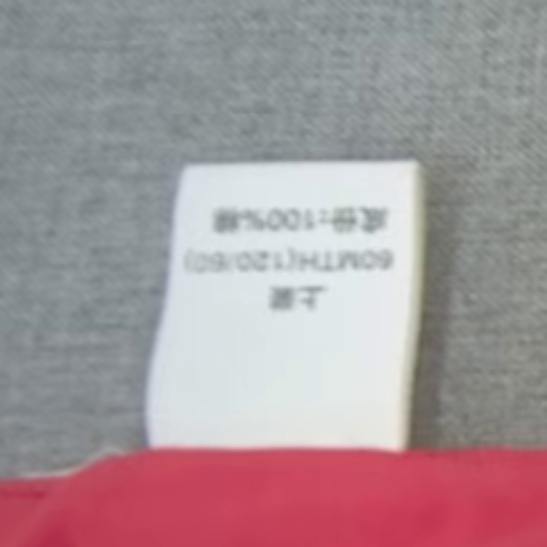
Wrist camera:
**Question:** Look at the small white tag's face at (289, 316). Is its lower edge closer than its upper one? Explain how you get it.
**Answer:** Normal (right, down, forward): x=-0.48, y=-0.43, z=-0.76
Result: Yes

